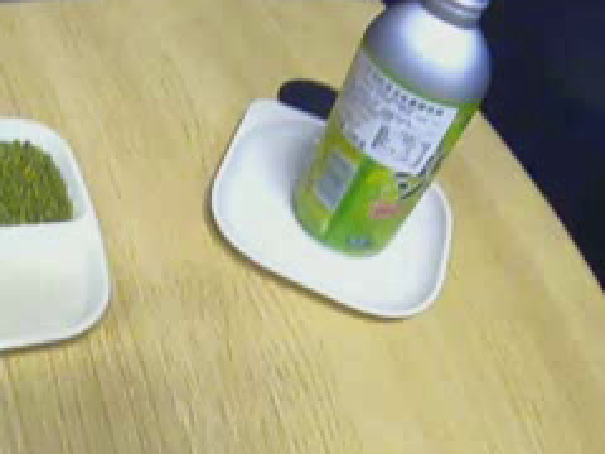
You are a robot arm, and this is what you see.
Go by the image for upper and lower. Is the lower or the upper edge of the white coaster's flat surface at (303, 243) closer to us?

lower

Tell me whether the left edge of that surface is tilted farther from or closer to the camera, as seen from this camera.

closer

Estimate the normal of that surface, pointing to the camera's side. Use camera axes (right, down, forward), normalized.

x=0.30, y=-0.64, z=-0.71

